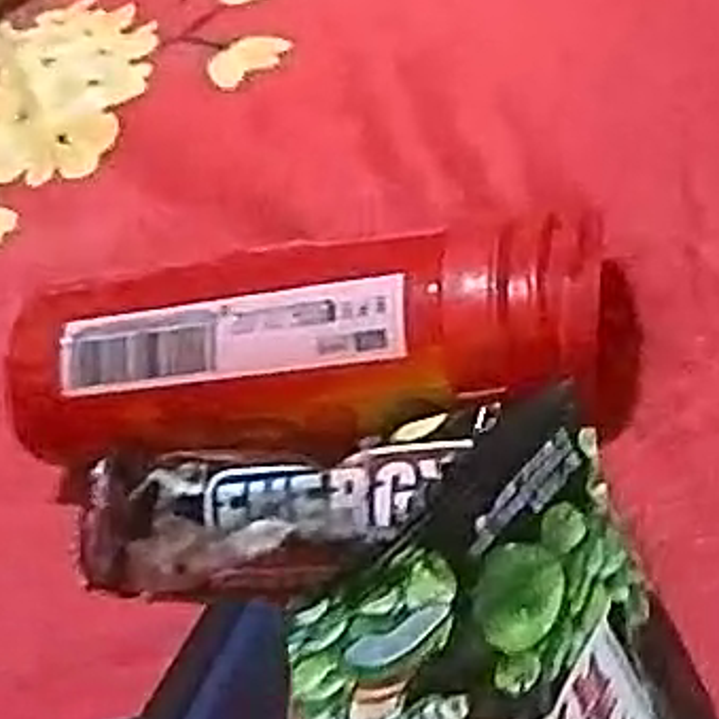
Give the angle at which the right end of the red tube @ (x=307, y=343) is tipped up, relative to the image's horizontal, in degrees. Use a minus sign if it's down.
8

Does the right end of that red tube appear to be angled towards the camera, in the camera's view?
Yep.

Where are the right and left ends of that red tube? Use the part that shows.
(x=610, y=300) and (x=6, y=385)

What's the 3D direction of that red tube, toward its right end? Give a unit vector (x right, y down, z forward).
[0.94, -0.13, -0.32]

